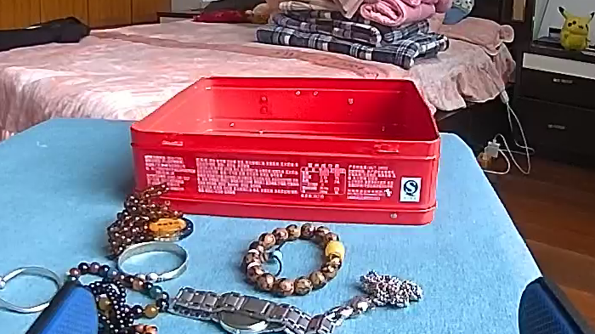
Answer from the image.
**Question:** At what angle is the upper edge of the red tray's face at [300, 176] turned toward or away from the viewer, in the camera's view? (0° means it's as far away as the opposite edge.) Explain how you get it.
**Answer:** Normal (right, down, forward): (-0.11, 0.34, -0.93)
Result: 21 degrees toward the viewer.

